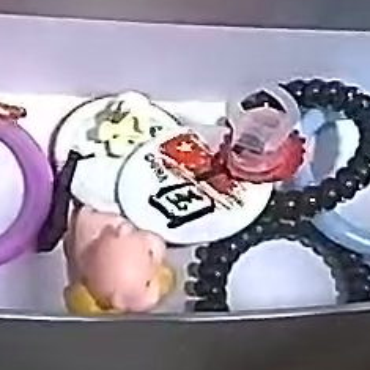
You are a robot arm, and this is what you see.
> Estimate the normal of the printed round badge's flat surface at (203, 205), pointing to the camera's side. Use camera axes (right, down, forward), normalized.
[-0.02, -0.48, -0.88]
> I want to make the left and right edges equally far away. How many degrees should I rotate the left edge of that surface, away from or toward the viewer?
0 deg
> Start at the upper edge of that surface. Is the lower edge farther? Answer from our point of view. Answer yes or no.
No
